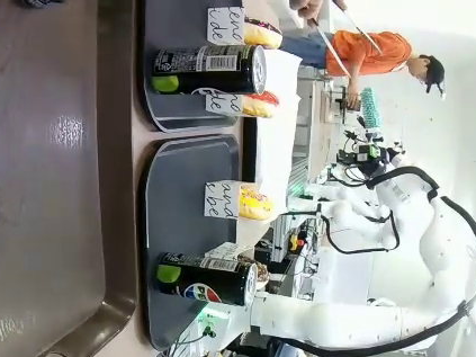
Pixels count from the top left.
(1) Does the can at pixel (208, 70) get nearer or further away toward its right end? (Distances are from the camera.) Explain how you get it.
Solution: Ends: right (266, 71); left (151, 72)
Axis, left to right (right, down, forward): x=0.95, y=0.10, z=-0.30
Result: nearer
